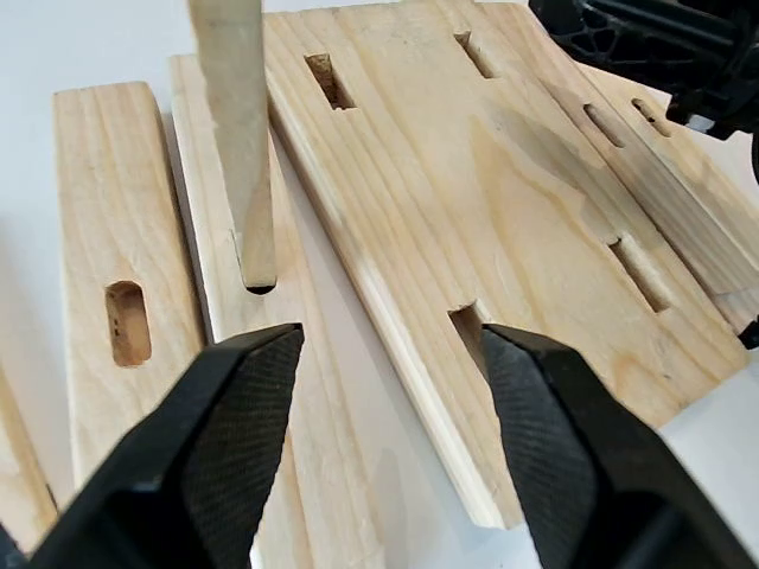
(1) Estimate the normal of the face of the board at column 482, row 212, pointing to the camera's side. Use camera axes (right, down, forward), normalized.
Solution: [0.18, -0.45, -0.88]
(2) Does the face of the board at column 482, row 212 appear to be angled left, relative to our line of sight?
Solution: No.
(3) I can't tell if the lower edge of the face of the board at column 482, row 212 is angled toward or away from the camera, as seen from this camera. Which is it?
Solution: Toward the camera.
